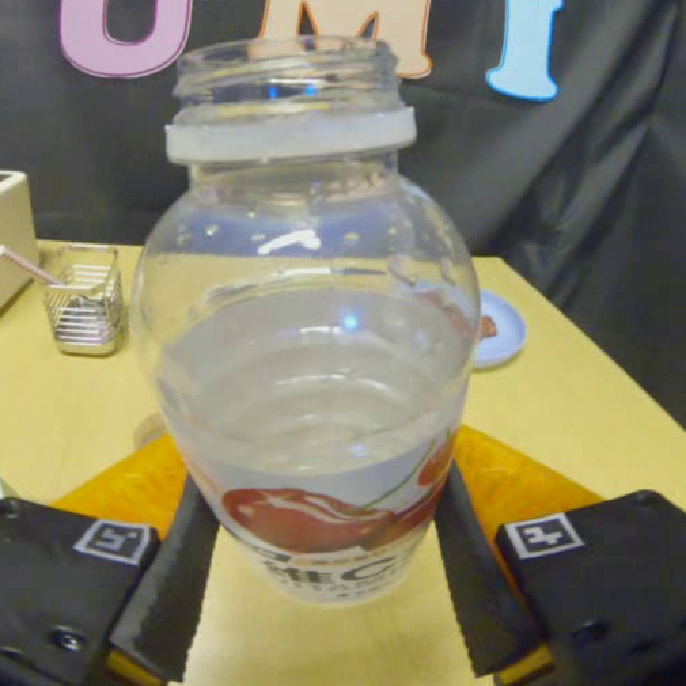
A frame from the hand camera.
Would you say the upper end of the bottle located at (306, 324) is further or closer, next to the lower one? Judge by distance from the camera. closer
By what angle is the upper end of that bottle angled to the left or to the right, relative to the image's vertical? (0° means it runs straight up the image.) 7 degrees left
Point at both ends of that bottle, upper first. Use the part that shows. (276, 38) and (349, 603)
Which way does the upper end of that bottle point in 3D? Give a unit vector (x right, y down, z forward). x=-0.09, y=-0.95, z=-0.30
